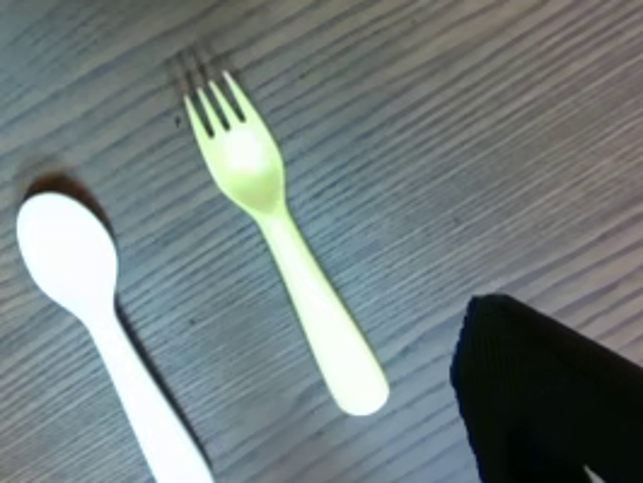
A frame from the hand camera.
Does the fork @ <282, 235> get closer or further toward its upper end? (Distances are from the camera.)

closer

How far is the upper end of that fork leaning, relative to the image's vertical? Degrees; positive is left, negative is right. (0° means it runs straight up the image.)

27

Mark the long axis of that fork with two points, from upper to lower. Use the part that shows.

<203, 78> and <372, 413>

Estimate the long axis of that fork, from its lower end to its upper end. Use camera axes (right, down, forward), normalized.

x=-0.35, y=-0.76, z=-0.55

